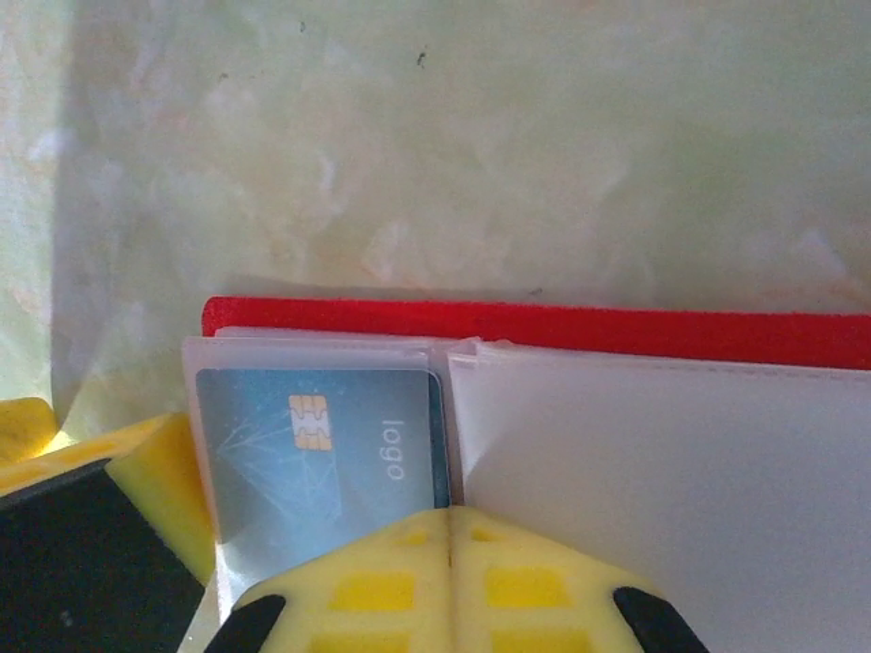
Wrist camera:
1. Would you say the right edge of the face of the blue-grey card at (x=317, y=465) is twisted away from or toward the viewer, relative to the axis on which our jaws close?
Toward
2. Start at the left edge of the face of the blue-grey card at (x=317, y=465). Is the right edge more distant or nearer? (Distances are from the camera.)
Nearer
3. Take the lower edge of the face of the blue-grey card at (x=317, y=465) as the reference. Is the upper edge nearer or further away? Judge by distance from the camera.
Nearer
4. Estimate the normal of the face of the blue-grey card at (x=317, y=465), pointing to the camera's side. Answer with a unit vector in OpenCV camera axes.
(-0.40, 0.18, -0.90)
